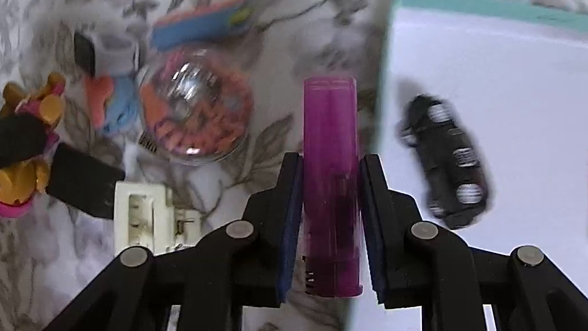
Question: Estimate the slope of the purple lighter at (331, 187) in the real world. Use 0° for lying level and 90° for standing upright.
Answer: 7°.

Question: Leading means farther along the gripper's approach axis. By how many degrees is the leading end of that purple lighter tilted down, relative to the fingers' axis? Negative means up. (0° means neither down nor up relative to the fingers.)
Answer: -55

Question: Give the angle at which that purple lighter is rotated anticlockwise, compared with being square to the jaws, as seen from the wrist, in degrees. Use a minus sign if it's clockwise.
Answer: 1

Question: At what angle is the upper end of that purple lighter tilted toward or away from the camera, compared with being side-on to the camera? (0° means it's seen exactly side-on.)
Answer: Away from the camera by 1°.

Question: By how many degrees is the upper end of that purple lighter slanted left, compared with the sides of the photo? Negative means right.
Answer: 1

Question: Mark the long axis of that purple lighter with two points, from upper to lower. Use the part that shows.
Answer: (329, 76) and (333, 297)

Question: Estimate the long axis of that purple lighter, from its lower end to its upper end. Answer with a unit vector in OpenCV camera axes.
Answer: x=0.00, y=-1.00, z=0.09

